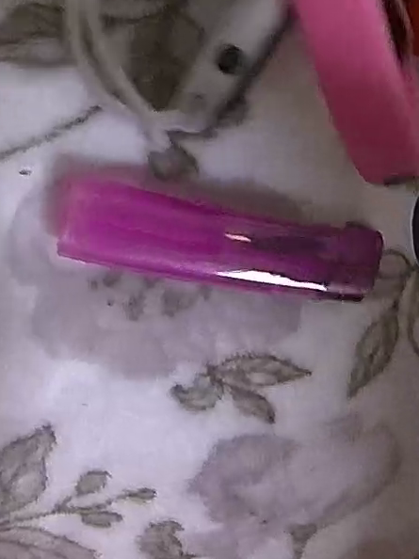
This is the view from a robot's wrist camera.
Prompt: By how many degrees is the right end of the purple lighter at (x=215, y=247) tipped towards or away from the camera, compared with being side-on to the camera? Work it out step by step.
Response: Ends: right (x=377, y=276); left (x=54, y=205)
Axis, left to right (right, down, forward): (0.93, 0.20, 0.30)
Result: 19 degrees away from the camera.

